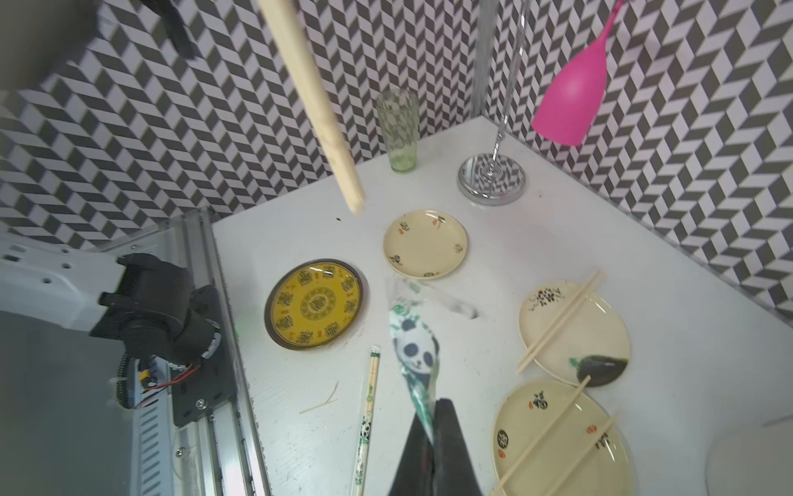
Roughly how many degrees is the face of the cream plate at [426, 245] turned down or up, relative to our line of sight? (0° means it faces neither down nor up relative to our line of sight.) 39° up.
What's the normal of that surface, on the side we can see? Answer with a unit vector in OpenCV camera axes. (-0.07, -0.63, -0.78)
